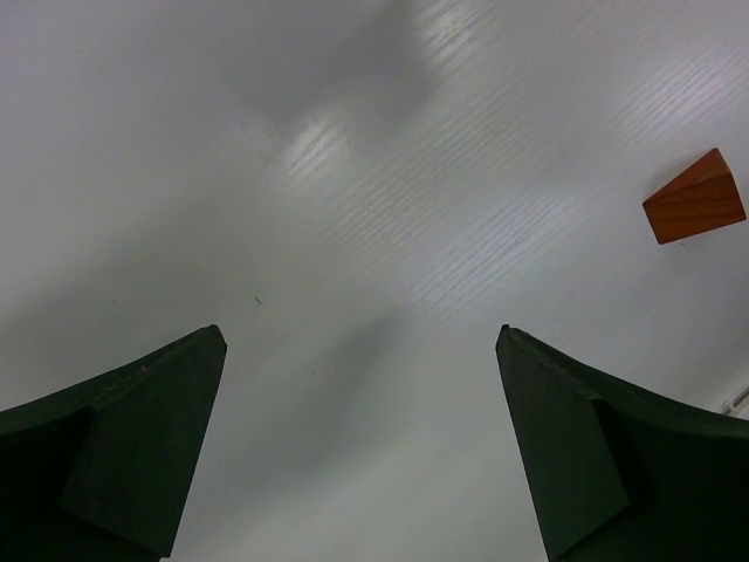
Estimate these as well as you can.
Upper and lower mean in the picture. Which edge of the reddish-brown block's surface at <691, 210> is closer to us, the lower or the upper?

Upper

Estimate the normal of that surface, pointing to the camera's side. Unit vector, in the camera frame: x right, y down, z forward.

(-0.37, 0.50, -0.78)

